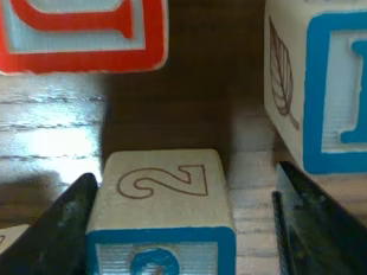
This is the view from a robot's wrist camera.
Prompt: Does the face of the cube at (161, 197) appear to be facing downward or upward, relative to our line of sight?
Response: upward

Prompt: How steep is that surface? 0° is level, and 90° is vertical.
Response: 90°

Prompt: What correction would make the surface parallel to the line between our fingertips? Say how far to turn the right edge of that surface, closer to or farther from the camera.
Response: turn it farther from the camera by 2°

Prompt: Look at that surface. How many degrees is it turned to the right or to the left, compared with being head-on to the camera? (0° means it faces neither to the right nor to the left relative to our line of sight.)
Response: to the left by 4°

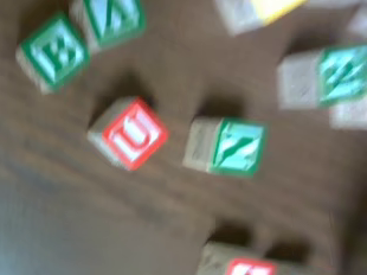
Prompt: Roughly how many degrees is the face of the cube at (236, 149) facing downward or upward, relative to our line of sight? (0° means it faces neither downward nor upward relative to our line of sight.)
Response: downward by 8°

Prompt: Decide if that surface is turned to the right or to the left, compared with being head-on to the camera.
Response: to the right

